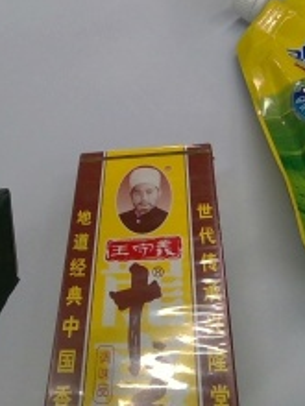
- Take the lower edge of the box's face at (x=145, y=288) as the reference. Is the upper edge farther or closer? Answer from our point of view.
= farther
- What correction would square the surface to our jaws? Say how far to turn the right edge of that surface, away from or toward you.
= turn it away from me by 7°
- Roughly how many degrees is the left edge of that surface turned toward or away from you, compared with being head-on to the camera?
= away by 7°
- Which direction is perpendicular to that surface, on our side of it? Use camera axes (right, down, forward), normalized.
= [-0.10, -0.56, -0.82]
